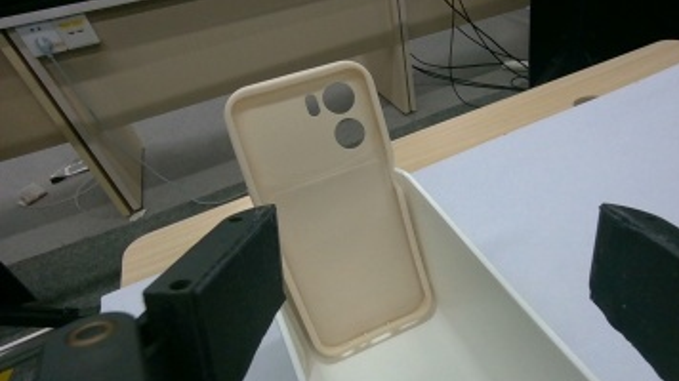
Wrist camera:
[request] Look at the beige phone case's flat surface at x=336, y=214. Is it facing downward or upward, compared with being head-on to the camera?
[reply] down
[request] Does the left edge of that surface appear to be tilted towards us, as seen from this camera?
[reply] yes
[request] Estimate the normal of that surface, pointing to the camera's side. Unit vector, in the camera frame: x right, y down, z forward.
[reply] (0.19, 0.18, -0.97)
